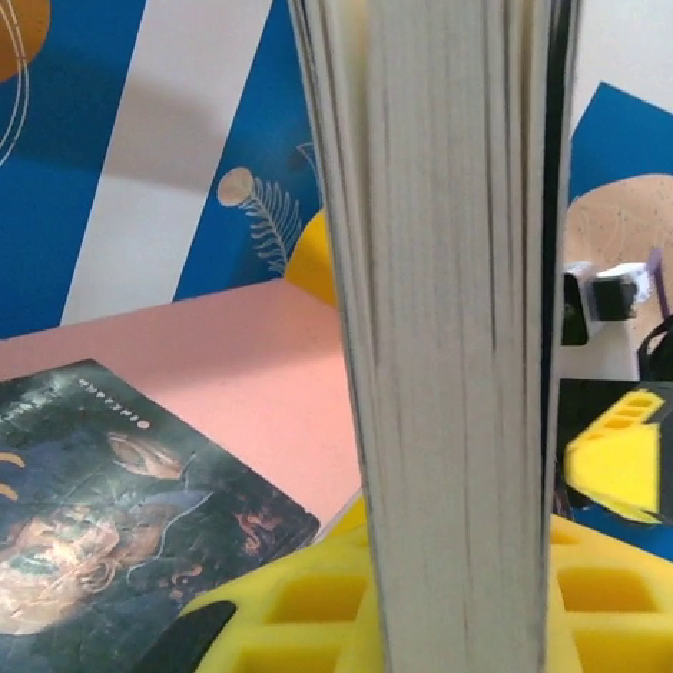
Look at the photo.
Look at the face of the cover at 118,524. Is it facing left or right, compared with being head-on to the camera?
right

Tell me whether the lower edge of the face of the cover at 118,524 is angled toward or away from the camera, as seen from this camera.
toward

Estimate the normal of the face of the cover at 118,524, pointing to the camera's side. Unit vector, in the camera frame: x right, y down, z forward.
x=0.43, y=-0.80, z=-0.42

